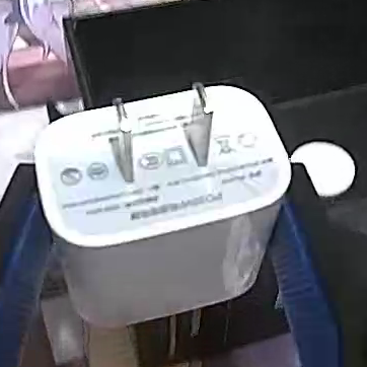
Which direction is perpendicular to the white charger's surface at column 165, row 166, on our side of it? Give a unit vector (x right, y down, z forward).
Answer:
(0.09, -0.43, -0.90)
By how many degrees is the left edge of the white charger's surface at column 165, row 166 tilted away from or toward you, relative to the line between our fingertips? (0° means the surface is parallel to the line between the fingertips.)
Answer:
3 degrees toward me
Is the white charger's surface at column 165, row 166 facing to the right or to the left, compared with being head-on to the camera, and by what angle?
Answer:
4 degrees to the right
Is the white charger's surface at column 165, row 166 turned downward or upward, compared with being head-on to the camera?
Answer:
upward
